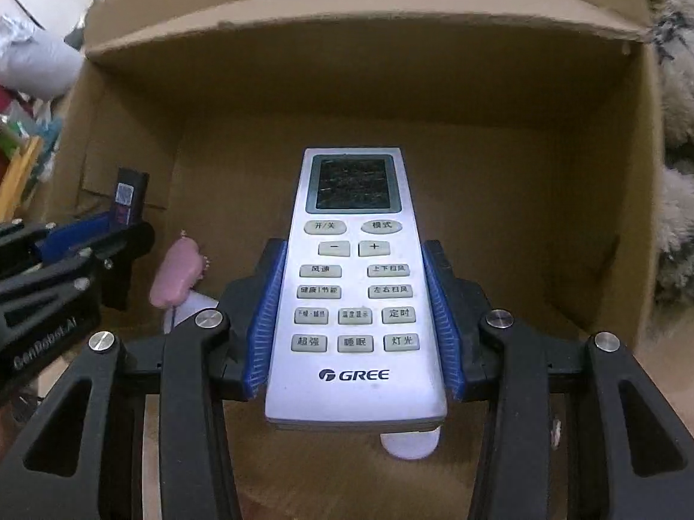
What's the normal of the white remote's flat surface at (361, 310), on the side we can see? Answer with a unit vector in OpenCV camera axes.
x=-0.03, y=-0.65, z=-0.76
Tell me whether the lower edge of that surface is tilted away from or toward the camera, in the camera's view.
Toward the camera
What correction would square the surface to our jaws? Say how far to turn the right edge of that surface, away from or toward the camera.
Turn it 1 degree away from the camera
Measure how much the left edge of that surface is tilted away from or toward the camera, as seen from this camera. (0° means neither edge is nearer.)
0 degrees
